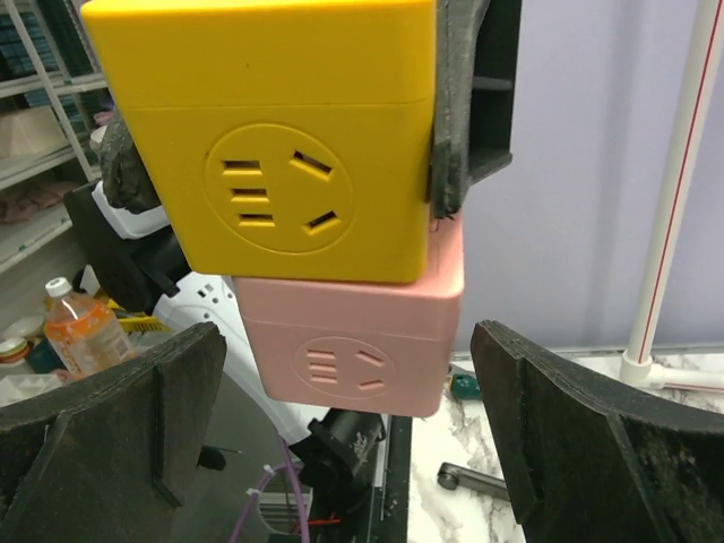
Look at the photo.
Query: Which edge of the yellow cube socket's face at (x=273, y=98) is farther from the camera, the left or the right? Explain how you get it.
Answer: Normal (right, down, forward): [-0.13, 0.69, -0.72]
Result: Left.
